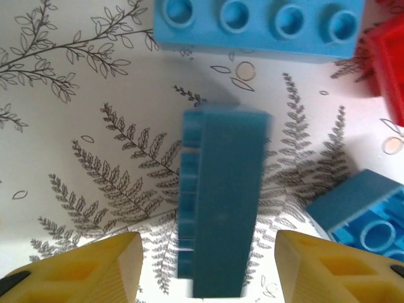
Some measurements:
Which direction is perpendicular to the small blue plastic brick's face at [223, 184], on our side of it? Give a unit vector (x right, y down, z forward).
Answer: [0.04, 0.26, -0.96]
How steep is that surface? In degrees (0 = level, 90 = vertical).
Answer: 1°
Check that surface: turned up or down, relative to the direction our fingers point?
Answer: up
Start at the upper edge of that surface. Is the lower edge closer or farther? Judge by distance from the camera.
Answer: farther
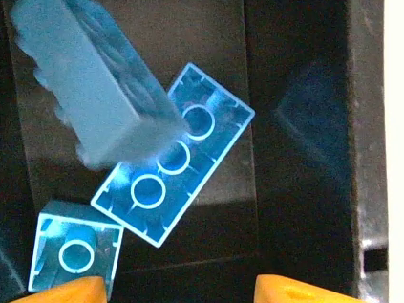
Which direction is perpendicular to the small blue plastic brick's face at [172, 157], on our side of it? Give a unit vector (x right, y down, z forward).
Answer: [0.10, 0.11, -0.99]
